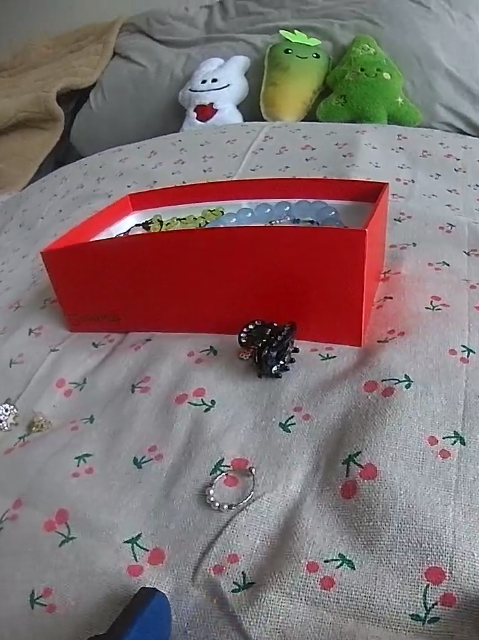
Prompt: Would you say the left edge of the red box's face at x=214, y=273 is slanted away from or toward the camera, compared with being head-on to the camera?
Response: away from the camera

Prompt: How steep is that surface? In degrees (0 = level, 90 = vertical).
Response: 88°

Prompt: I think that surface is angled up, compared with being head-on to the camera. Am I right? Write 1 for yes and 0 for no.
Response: 0

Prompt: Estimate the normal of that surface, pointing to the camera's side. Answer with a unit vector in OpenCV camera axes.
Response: (-0.36, 0.52, -0.78)

